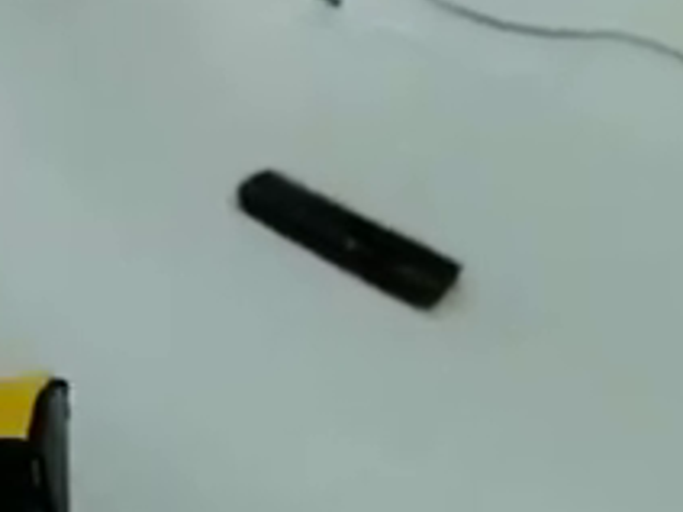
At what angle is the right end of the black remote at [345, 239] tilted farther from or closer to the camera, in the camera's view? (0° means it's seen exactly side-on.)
closer to the camera by 27 deg
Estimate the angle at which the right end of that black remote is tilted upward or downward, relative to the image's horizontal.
downward by 28 deg
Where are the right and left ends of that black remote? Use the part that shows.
[450, 292] and [243, 182]
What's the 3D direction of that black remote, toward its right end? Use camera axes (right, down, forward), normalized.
(0.79, 0.43, -0.43)
